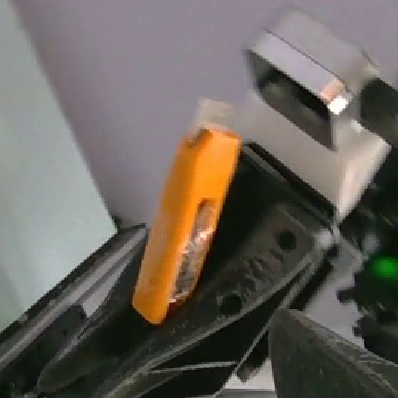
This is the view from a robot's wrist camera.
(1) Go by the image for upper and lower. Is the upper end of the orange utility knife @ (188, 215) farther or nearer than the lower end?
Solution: nearer
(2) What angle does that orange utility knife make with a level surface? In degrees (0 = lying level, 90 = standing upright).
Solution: 44°
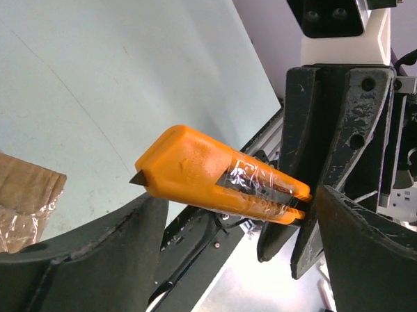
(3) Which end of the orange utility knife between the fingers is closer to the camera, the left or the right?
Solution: left
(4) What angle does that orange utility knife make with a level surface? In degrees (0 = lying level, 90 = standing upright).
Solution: 8°
